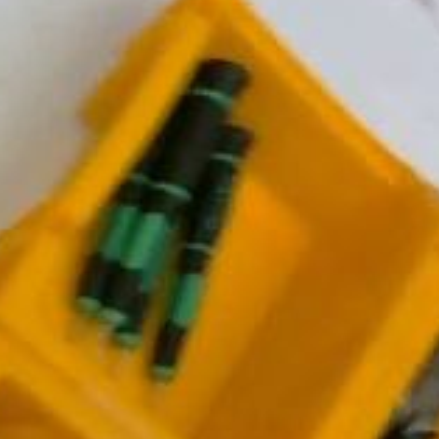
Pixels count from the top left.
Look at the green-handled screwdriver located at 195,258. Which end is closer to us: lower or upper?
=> Lower.
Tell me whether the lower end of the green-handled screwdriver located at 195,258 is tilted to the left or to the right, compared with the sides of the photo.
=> Left.
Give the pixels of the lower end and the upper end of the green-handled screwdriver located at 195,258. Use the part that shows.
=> 159,382 and 234,126
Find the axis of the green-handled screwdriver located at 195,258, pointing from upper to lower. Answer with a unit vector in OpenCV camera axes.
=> x=-0.24, y=0.92, z=-0.32
